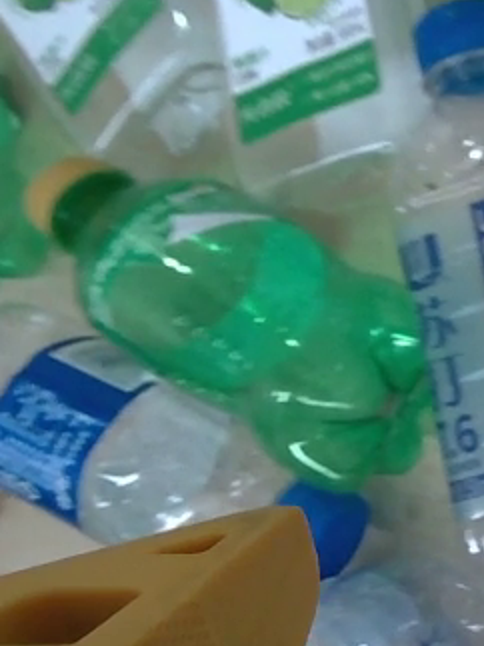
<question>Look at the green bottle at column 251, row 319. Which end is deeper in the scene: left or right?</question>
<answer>The left end.</answer>
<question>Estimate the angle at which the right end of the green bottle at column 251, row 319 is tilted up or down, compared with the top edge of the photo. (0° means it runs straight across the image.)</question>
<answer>Down by 36 degrees.</answer>
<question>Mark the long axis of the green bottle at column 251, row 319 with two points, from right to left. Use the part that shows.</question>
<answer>column 425, row 448 and column 46, row 168</answer>
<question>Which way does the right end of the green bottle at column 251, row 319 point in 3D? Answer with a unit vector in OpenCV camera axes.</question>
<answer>x=0.66, y=0.55, z=-0.51</answer>
